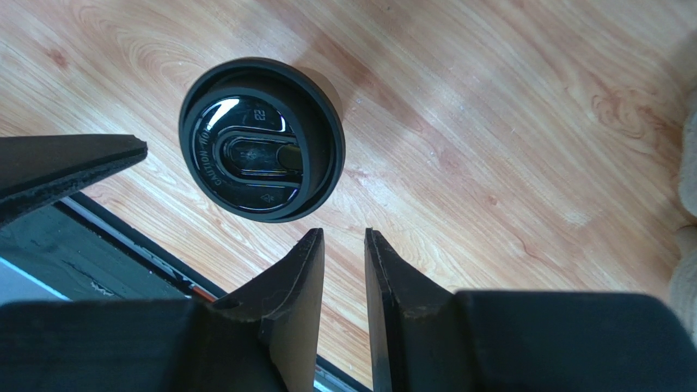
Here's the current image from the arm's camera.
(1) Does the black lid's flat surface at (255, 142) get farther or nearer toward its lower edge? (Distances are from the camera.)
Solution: farther
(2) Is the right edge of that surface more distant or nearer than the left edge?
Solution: nearer
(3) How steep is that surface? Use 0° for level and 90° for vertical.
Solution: 4 degrees
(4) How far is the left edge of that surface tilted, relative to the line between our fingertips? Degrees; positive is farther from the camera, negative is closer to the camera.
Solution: 7
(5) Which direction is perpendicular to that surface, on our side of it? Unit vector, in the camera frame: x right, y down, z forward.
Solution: (-0.12, 0.51, -0.85)
